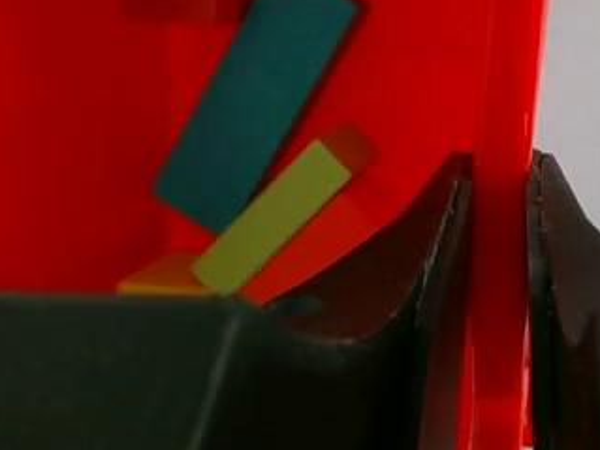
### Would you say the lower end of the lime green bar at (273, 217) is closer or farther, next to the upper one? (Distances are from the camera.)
Farther.

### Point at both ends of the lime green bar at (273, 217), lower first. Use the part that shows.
(206, 286) and (335, 154)

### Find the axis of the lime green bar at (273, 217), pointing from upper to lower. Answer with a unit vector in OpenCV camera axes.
(-0.59, 0.62, 0.52)

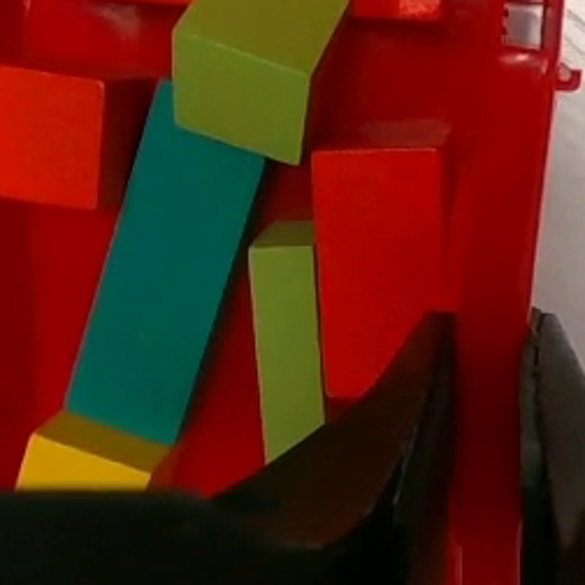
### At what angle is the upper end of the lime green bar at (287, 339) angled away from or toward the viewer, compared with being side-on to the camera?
Toward by 22°.

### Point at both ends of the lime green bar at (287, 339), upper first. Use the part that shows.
(279, 222) and (296, 458)

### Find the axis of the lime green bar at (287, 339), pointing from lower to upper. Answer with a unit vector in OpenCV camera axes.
(-0.07, -0.94, -0.33)

